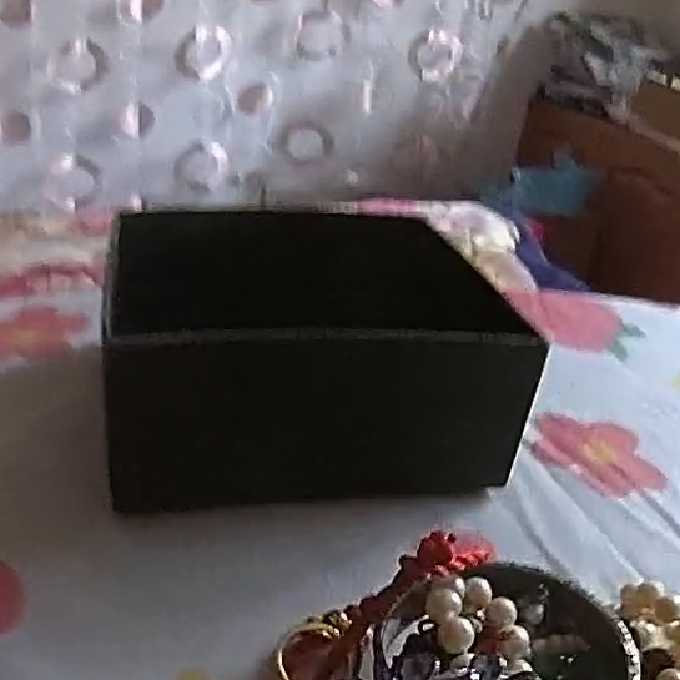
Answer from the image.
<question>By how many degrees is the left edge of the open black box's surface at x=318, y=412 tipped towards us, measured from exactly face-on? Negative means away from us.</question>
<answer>15</answer>
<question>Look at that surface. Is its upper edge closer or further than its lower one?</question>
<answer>closer</answer>
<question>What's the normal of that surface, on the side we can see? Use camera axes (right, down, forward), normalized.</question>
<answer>[0.24, 0.46, -0.86]</answer>
